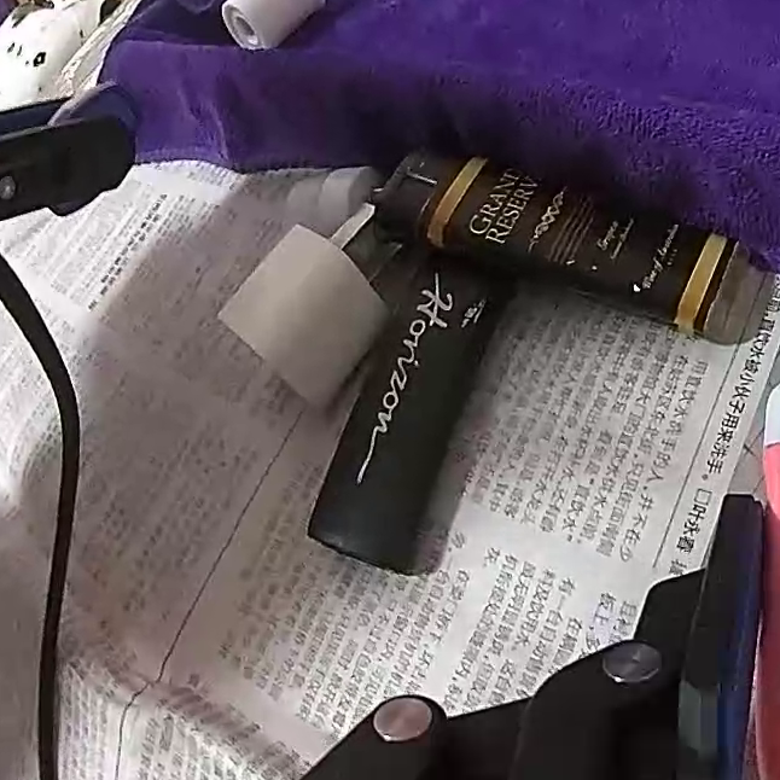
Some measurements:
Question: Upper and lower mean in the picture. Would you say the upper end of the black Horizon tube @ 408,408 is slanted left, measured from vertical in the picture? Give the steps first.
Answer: Ends: upper 470,257; lower 358,563
Result: no

